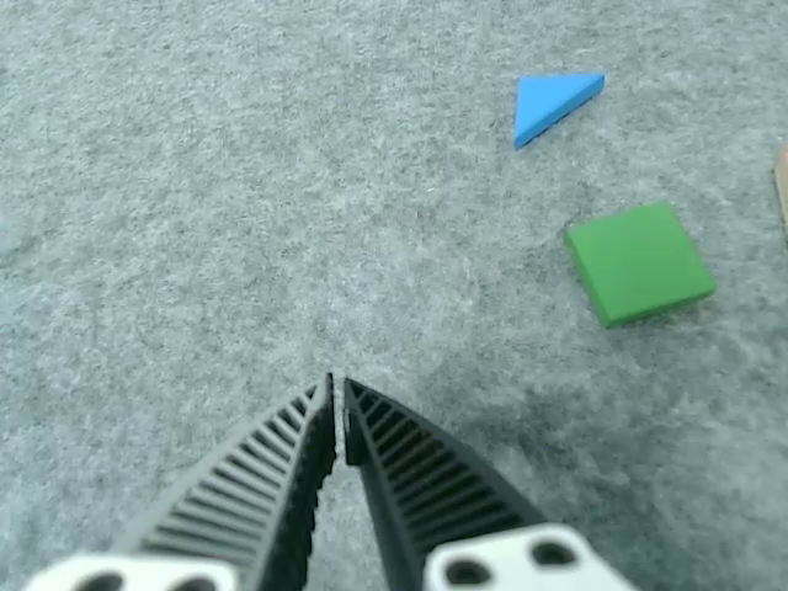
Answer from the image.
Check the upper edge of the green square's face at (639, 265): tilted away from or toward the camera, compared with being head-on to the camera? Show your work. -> Normal (right, down, forward): [-0.16, -0.40, -0.90]
Result: away
